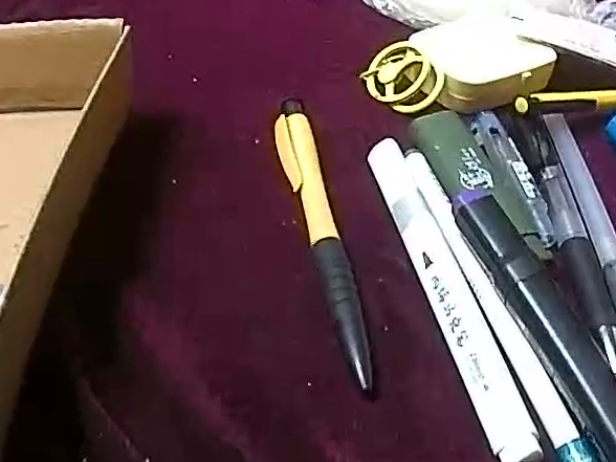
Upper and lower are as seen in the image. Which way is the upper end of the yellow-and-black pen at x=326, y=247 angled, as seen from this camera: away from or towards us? Away
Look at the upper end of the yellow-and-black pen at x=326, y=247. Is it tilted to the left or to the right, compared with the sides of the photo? Left
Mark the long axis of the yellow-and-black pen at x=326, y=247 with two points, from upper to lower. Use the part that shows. x=282, y=100 and x=371, y=394
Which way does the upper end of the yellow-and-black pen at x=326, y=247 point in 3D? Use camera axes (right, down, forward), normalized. [-0.20, -0.70, 0.68]
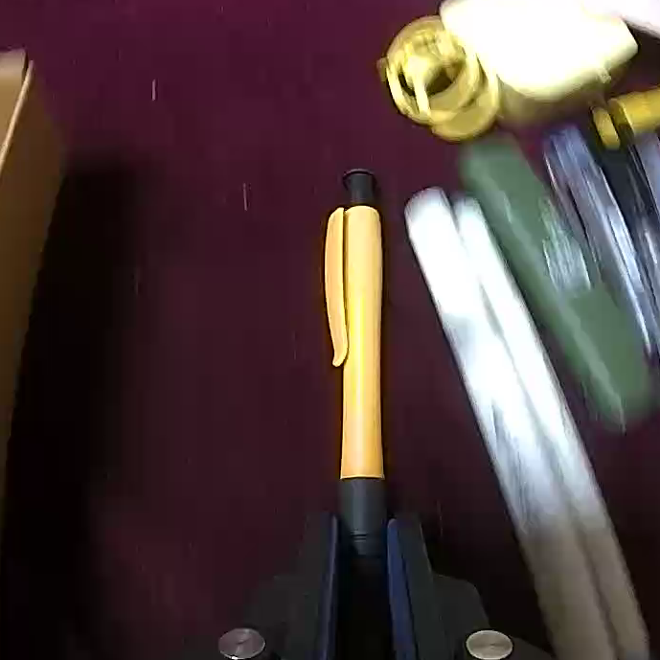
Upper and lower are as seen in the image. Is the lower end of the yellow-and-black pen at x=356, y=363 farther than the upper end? No
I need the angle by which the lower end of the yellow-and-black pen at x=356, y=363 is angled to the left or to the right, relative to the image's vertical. 2° right
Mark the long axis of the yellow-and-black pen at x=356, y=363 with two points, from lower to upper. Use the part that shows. x=363, y=556 and x=349, y=170
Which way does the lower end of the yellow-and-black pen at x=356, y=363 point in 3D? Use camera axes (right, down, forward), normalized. [0.02, 0.93, -0.38]
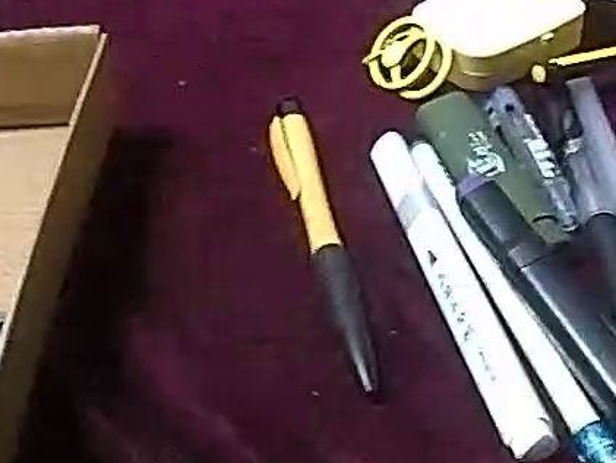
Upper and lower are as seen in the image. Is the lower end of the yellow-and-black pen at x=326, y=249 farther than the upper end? No
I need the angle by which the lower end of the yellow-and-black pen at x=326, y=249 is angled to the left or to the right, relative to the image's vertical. 19° right
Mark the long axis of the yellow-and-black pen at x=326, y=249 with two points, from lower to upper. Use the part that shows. x=377, y=396 and x=278, y=102
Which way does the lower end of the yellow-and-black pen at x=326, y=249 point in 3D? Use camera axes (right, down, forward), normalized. [0.22, 0.66, -0.72]
